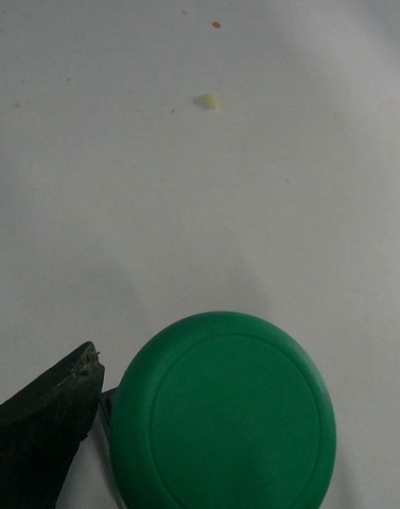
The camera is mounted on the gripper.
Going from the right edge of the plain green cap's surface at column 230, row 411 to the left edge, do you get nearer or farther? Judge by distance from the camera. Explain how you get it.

Normal (right, down, forward): [0.18, -0.32, -0.93]
Result: Nearer

